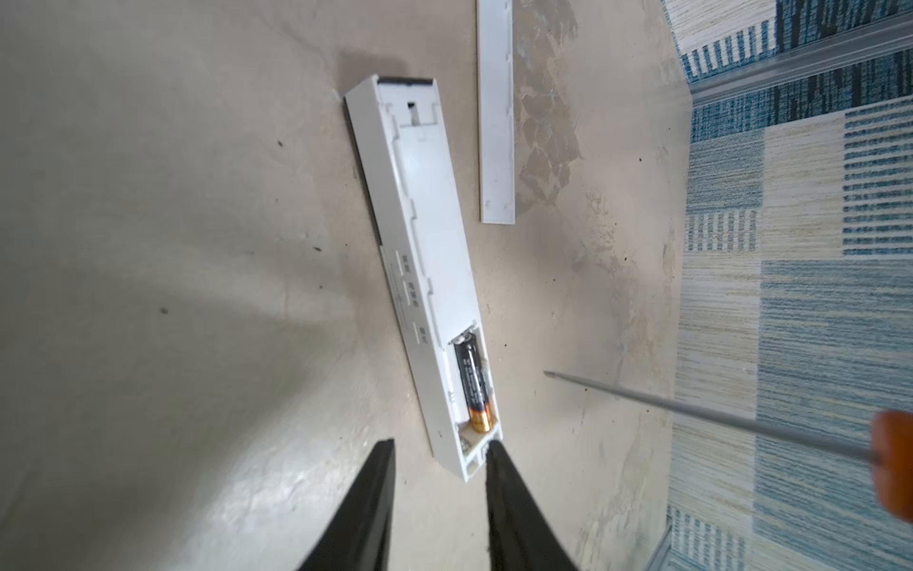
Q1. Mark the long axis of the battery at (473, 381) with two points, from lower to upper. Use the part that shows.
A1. (484, 433) and (463, 333)

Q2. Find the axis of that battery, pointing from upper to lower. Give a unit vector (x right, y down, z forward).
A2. (0.21, 0.93, 0.30)

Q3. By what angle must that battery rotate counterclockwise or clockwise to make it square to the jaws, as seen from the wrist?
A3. Turn it clockwise by 13°.

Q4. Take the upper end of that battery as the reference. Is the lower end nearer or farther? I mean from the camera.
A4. Farther.

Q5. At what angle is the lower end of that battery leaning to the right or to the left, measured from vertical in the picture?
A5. To the right by 12°.

